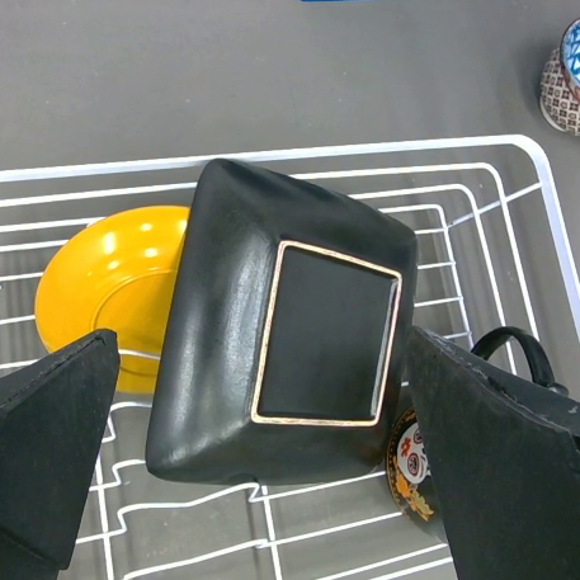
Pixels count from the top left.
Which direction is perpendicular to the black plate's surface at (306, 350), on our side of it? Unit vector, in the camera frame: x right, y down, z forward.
(0.59, 0.06, -0.81)

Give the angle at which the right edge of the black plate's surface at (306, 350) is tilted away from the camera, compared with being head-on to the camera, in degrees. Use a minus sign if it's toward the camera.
38

